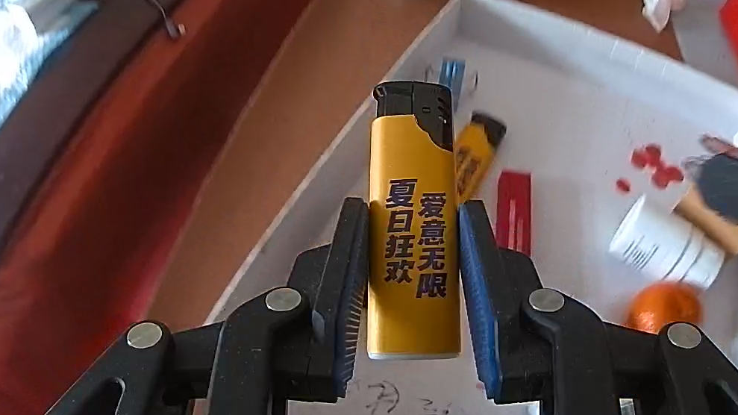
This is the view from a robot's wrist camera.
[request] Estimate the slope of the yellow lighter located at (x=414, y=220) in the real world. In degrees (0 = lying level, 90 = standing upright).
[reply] 16 deg
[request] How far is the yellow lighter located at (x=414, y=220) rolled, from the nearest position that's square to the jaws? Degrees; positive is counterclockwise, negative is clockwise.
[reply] 3
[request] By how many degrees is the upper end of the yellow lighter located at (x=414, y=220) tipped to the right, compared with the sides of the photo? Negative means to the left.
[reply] -2
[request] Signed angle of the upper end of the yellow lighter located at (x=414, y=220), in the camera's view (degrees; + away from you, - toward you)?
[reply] 15
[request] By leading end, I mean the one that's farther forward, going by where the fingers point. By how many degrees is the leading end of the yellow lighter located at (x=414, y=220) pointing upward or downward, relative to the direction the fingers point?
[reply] 47 deg upward
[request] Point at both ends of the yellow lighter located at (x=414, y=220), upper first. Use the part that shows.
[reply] (x=408, y=81) and (x=419, y=358)
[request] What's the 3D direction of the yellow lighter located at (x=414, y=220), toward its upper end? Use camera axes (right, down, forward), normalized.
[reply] [0.00, -0.97, 0.26]
